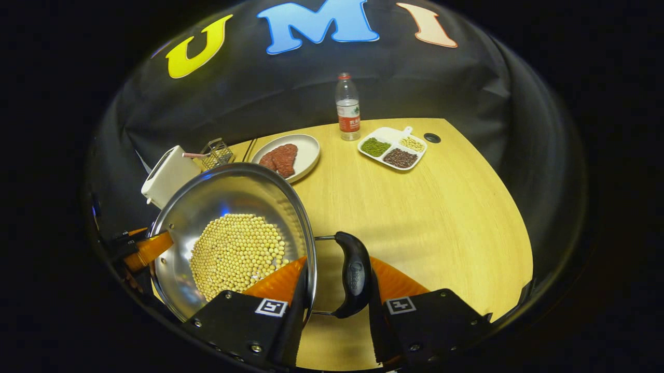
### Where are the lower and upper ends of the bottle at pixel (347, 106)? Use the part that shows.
(350, 140) and (343, 72)

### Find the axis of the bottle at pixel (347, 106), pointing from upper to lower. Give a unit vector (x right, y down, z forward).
x=0.12, y=0.75, z=0.66

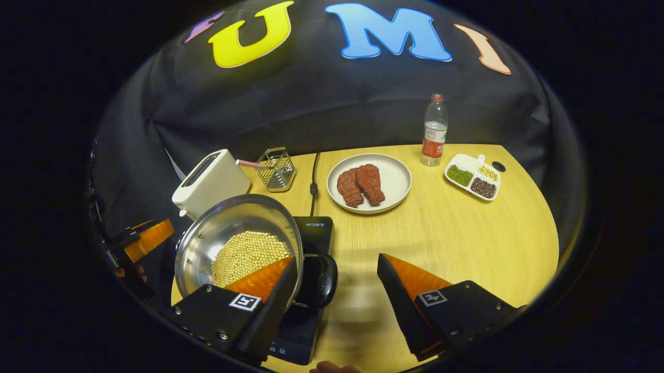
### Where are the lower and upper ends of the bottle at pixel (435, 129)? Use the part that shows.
(430, 165) and (436, 93)

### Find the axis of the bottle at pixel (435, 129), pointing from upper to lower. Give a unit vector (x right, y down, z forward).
x=0.12, y=0.82, z=0.56

